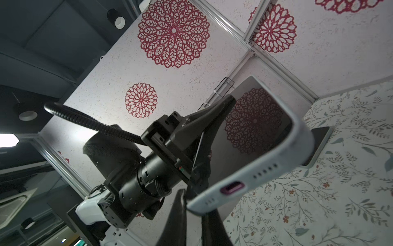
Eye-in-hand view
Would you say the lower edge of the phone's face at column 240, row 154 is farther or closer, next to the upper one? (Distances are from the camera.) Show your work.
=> Normal (right, down, forward): (-0.70, -0.70, -0.14)
Result: closer
